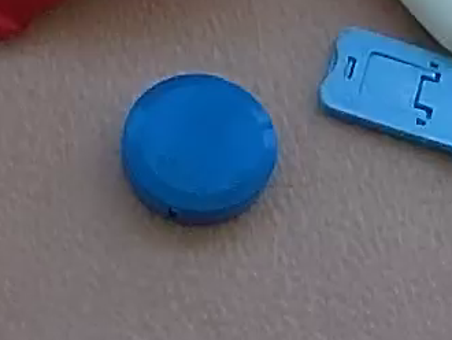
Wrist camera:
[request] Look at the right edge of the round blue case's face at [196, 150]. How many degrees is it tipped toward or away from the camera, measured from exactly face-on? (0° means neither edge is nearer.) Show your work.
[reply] Normal (right, down, forward): [0.14, -0.39, -0.91]
Result: 7° away
